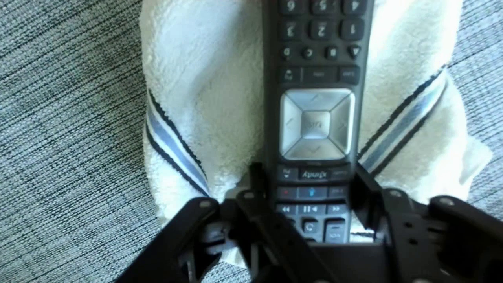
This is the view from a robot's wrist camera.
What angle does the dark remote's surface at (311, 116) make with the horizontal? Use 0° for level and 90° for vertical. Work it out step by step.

Normal (right, down, forward): [0.01, 0.28, -0.96]
Up: [0.00, 0.20, -0.98]
Result: 5°

